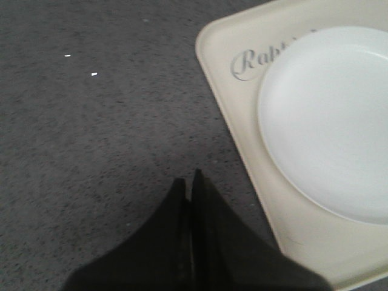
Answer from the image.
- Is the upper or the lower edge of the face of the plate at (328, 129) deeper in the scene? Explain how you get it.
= Normal (right, down, forward): x=-0.04, y=-0.28, z=-0.96
Result: upper
